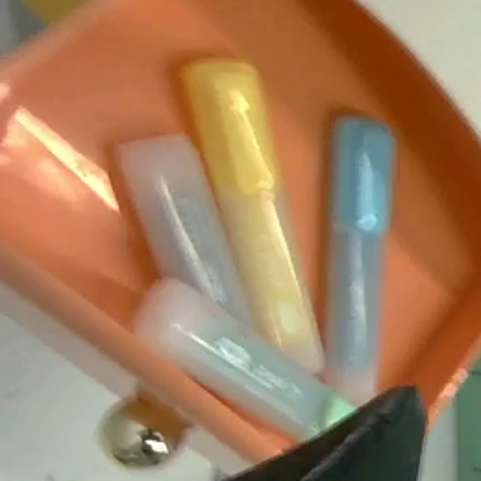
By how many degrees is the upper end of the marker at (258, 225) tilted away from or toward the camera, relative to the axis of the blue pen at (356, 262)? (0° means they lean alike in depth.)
8° toward.
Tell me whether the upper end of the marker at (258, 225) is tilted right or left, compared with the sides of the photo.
Left.
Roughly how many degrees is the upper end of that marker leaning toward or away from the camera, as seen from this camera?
6° toward.
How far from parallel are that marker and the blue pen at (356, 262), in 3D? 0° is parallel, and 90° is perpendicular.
19°.
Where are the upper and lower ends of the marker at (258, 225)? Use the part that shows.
(216, 59) and (297, 377)
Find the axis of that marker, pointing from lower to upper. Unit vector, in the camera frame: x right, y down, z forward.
x=-0.22, y=-0.97, z=-0.12
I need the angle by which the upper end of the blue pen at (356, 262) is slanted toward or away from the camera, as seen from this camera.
0°.
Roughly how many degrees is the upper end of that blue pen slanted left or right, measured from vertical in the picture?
4° right.
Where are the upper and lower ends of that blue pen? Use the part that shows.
(367, 118) and (346, 403)
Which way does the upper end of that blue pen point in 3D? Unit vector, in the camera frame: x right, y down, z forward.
x=0.08, y=-1.00, z=0.01
